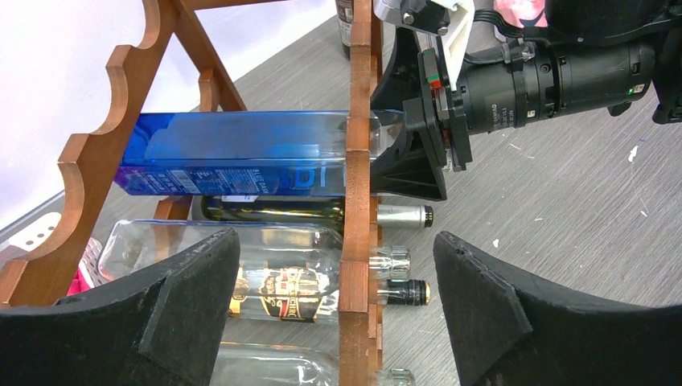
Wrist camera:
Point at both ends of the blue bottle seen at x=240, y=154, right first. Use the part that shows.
x=348, y=152 and x=112, y=157
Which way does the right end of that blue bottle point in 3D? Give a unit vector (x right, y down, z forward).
(0.99, 0.00, -0.12)
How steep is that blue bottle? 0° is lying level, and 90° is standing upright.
1°
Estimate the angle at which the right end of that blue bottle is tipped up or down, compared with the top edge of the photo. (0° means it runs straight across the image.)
up by 1°
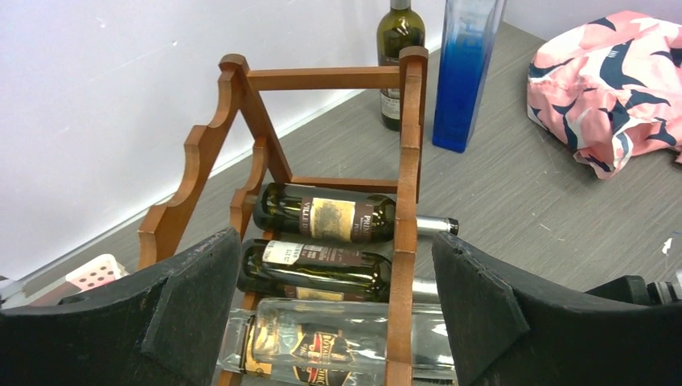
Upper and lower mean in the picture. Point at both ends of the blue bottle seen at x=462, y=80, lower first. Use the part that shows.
x=449, y=151 and x=475, y=0
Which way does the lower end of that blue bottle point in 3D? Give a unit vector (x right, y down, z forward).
(0.13, 0.60, 0.79)
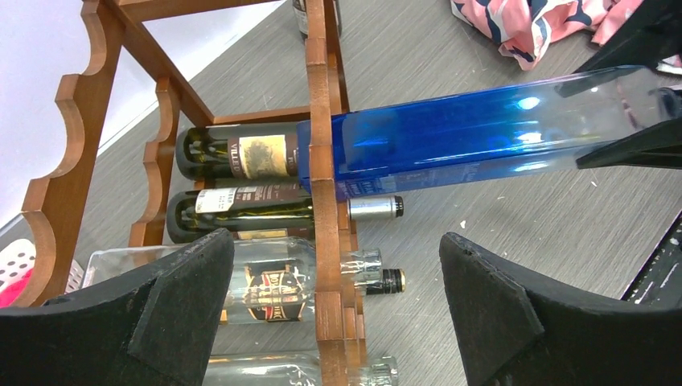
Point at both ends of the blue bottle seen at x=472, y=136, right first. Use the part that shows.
x=671, y=106 and x=329, y=158
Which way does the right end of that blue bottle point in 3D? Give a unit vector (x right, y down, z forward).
(0.98, -0.13, -0.17)
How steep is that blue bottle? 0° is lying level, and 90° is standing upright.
5°
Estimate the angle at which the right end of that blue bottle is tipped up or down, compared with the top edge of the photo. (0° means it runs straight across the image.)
up by 9°
